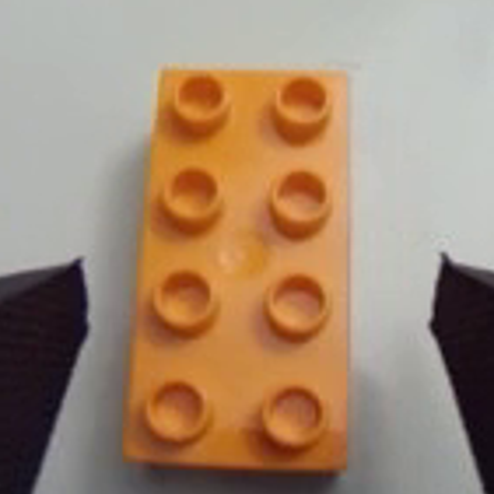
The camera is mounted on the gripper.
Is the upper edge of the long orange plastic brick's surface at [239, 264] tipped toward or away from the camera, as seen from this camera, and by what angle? away from the camera by 16°
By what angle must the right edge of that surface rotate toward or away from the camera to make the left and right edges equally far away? 0°
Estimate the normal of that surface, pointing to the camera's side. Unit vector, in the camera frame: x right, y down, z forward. [0.01, -0.30, -0.95]
